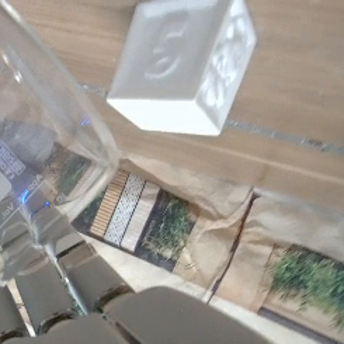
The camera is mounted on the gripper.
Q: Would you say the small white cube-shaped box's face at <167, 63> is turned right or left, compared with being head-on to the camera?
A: left
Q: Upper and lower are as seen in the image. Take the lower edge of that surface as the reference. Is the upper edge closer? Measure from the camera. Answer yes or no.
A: no
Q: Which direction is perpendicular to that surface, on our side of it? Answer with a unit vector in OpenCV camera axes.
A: x=-0.27, y=-0.28, z=-0.92
